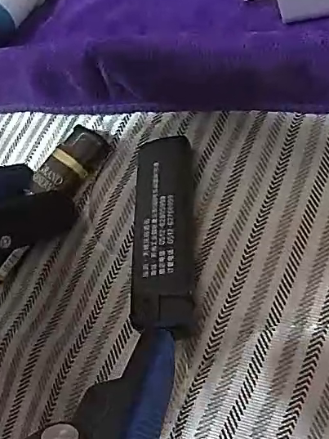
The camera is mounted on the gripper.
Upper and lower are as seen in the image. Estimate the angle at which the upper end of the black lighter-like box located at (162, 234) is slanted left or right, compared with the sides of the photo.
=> 0°
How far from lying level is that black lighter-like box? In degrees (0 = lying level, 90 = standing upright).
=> 0°
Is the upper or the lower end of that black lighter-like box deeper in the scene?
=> upper
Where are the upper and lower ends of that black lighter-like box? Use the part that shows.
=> (163, 136) and (164, 332)
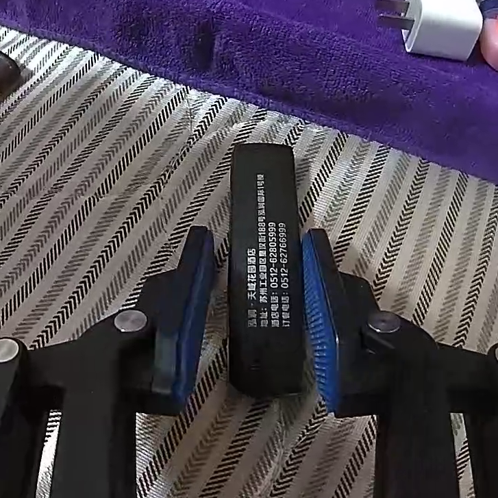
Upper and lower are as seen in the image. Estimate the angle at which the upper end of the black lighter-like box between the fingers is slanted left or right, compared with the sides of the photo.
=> 0°
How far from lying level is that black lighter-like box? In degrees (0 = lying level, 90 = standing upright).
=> 1°
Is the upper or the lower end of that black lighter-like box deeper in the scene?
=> upper
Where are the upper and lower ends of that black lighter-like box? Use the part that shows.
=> (263, 143) and (265, 399)
